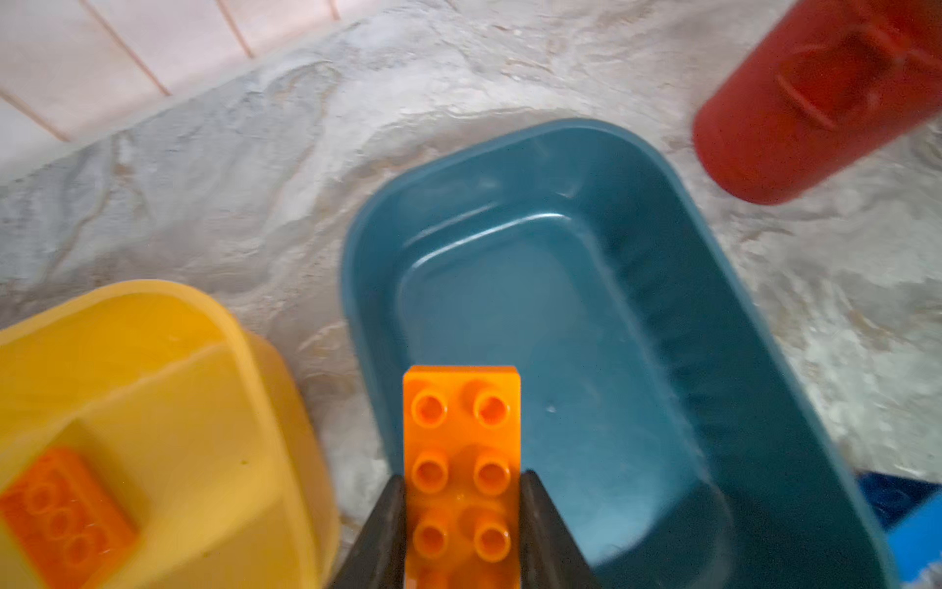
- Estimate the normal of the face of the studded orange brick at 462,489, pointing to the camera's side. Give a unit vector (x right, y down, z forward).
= x=-0.05, y=-0.16, z=-0.99
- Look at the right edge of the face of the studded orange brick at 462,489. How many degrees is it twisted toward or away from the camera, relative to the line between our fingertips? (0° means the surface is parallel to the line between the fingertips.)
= toward the camera by 5°
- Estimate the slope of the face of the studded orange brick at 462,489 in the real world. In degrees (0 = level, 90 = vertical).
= 10°
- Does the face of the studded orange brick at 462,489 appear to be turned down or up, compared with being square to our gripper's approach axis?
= up
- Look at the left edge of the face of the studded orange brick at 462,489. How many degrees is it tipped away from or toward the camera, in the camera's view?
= away from the camera by 5°
